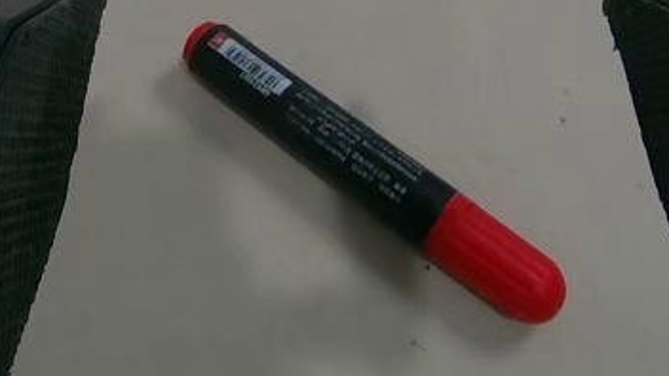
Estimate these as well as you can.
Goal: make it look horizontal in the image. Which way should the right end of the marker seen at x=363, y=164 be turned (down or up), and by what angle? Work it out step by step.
Ends: right x=558, y=310; left x=190, y=34
Result: Turn it 37° up
